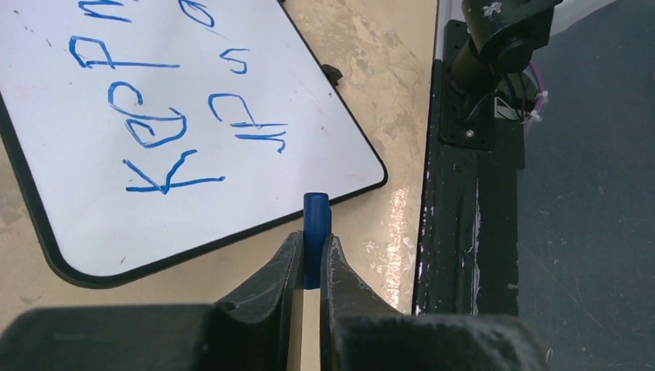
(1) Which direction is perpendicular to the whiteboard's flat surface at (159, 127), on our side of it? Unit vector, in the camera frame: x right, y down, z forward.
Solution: x=0.57, y=-0.50, z=-0.65
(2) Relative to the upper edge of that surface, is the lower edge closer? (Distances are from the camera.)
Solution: yep
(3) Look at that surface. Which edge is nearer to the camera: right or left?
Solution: left
